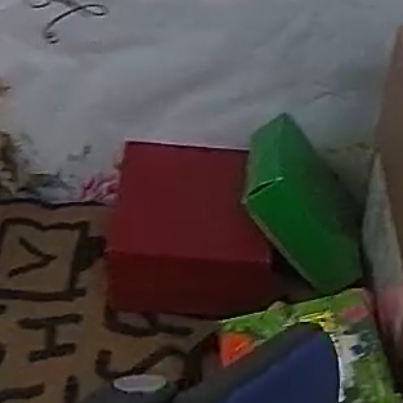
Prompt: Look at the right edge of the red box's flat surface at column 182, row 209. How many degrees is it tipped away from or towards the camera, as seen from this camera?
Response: 1 degree away from the camera

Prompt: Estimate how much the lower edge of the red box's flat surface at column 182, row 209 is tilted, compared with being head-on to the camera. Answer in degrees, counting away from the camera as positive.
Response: -53

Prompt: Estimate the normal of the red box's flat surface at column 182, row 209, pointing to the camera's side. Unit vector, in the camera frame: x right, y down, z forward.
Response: x=0.03, y=-0.80, z=-0.60

